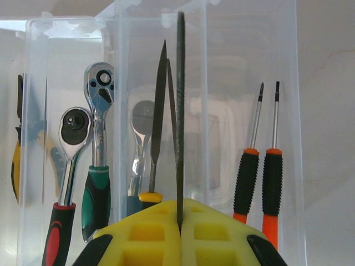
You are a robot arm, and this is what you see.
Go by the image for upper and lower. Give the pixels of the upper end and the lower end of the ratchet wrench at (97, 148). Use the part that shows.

(100, 61) and (96, 240)

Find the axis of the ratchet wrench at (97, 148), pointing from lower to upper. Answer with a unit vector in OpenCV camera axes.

[-0.01, -1.00, 0.08]

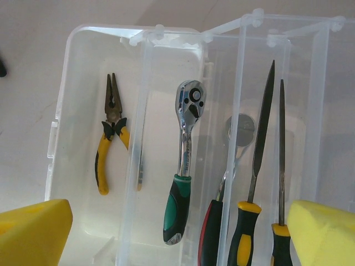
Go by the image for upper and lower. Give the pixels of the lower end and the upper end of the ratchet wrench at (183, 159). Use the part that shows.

(174, 245) and (192, 80)

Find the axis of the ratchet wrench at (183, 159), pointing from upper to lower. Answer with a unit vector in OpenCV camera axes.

[-0.11, 0.99, -0.07]

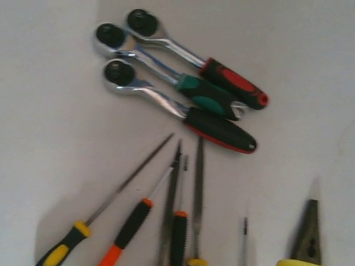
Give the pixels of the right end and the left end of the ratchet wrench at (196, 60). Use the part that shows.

(266, 104) and (126, 16)

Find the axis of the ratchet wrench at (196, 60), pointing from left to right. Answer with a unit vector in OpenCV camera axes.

[0.83, 0.56, -0.03]

